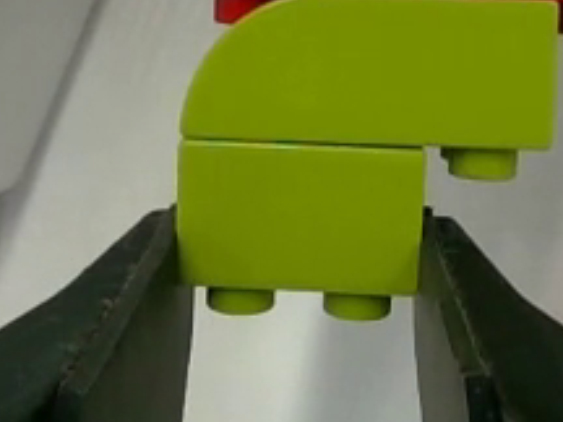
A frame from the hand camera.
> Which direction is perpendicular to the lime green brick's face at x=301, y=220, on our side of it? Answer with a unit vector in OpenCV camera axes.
[-0.10, 0.26, -0.96]
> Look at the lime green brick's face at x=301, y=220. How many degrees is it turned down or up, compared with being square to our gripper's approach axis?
up by 40°
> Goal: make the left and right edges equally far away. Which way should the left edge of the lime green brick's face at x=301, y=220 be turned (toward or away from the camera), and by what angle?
turn it toward the camera by 5°
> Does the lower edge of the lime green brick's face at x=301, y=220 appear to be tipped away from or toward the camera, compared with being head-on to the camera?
away from the camera
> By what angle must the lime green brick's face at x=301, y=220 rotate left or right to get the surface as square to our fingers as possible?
turn it right by 3°
